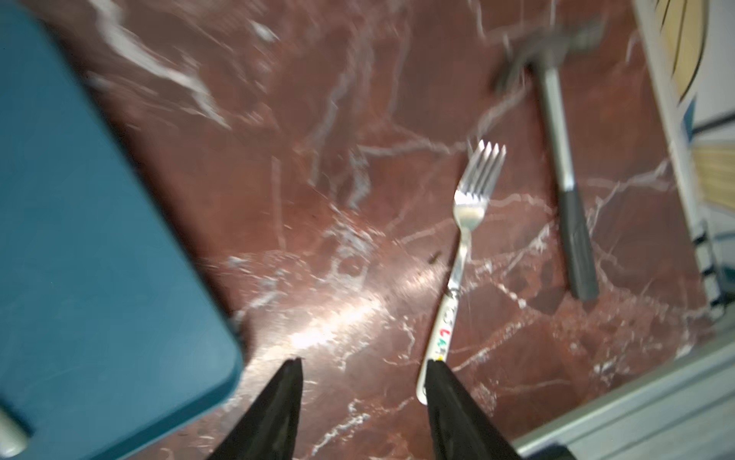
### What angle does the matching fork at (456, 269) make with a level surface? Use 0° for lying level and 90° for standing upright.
5 degrees

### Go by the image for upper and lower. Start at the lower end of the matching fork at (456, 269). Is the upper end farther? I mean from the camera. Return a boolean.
false

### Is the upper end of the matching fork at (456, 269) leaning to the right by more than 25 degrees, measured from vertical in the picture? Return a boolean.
false

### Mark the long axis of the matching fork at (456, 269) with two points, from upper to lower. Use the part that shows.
(486, 141) and (424, 404)

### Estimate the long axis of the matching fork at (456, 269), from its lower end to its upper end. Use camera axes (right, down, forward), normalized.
[0.22, -0.97, -0.07]

